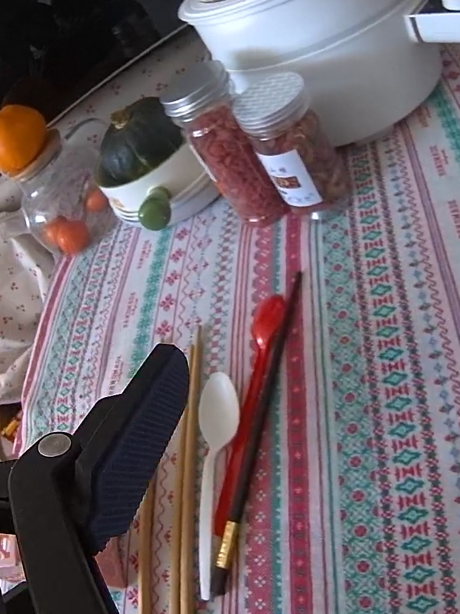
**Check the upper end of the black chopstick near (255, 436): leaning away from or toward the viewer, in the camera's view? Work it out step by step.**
Ends: upper (299, 271); lower (215, 597)
Axis, lower to upper (right, down, forward): [0.30, -0.83, 0.47]
Result: Away

